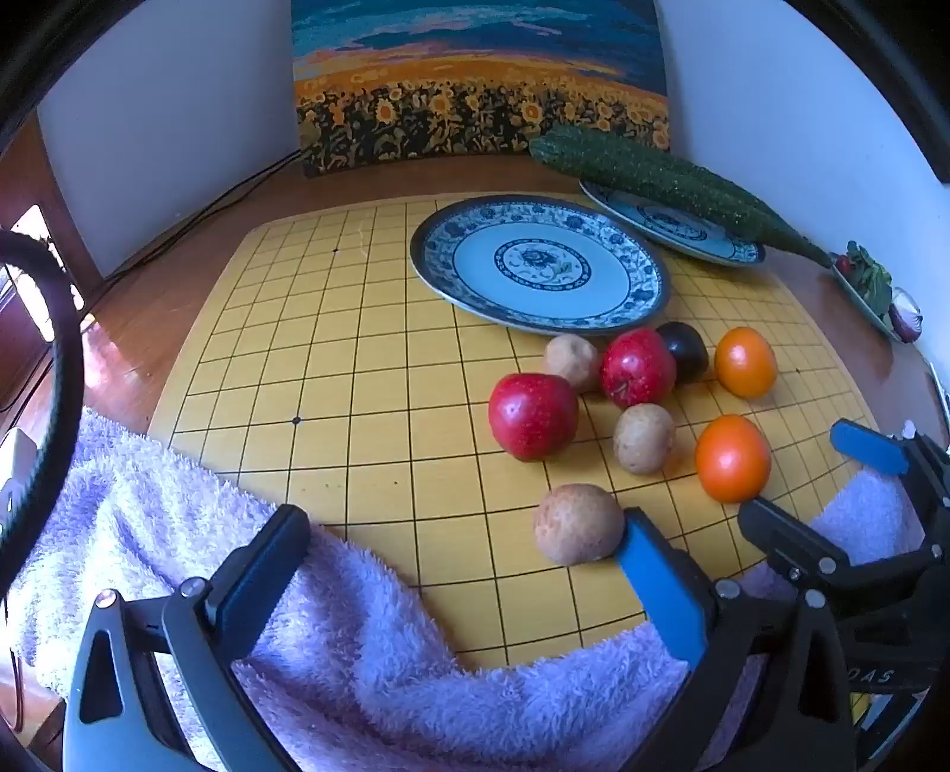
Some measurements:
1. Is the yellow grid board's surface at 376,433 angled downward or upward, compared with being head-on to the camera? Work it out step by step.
Normal (right, down, forward): x=0.02, y=-0.62, z=-0.78
Result: Upward
